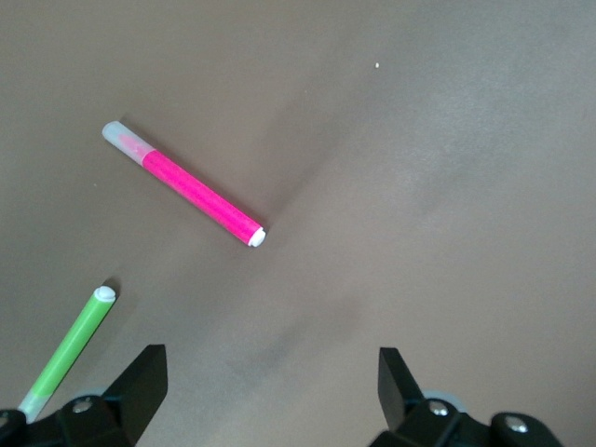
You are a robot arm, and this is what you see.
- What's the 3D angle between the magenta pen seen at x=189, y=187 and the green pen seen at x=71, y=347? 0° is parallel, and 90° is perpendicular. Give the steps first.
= Ends: left x=105, y=125; right x=262, y=241
Axis, right to left (right, down, forward): (-0.81, -0.59, 0.04)
Other ends: upper x=110, y=287; lower x=22, y=420
Other axis, lower to upper: (0.59, -0.78, -0.18)
Result: 88°.
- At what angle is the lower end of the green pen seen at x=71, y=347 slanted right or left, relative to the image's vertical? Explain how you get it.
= Ends: lower x=22, y=420; upper x=110, y=287
Result: Left by 34°.
